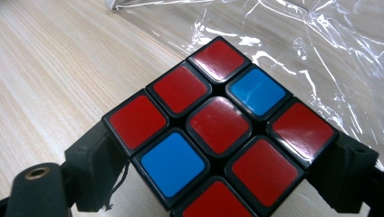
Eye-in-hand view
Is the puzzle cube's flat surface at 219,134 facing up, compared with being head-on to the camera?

yes

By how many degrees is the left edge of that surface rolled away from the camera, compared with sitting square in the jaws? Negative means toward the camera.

2

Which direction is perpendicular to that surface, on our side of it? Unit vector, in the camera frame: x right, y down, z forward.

x=-0.02, y=-0.40, z=-0.91

